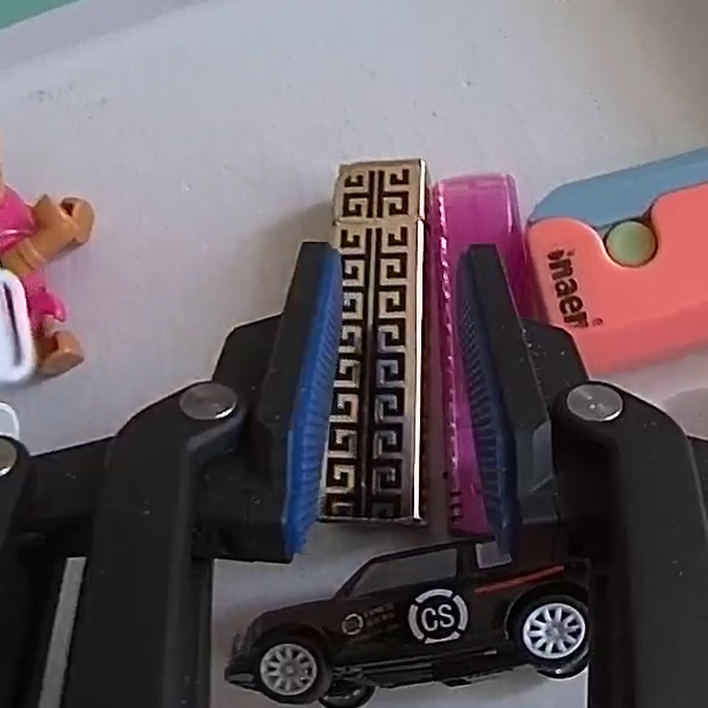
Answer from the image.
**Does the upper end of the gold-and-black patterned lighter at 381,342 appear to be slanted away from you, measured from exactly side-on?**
yes

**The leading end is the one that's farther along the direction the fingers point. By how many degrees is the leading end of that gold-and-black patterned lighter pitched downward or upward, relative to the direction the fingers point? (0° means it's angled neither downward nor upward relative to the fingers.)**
40 deg up

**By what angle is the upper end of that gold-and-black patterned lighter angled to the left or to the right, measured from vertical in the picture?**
2 deg right

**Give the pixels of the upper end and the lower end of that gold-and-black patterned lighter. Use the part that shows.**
386,159 and 376,524

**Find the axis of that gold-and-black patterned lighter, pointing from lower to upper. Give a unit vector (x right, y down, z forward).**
[0.04, -0.97, 0.23]

